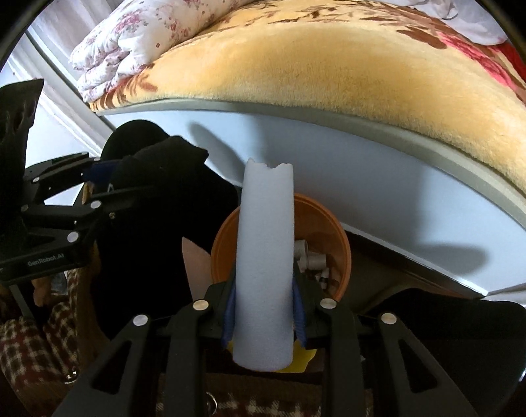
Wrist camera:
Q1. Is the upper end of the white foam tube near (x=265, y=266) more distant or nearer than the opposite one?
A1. more distant

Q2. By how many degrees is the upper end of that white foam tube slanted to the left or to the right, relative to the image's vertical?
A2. 1 degree right

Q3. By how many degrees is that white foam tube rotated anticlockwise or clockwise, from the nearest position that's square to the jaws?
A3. 1 degree clockwise

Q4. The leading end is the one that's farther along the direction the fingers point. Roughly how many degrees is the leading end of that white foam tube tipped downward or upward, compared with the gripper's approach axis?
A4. 55 degrees up

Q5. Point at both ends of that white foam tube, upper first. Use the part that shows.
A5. (x=267, y=159) and (x=262, y=371)

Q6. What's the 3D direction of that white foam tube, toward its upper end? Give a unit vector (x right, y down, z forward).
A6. (0.03, -0.92, 0.38)

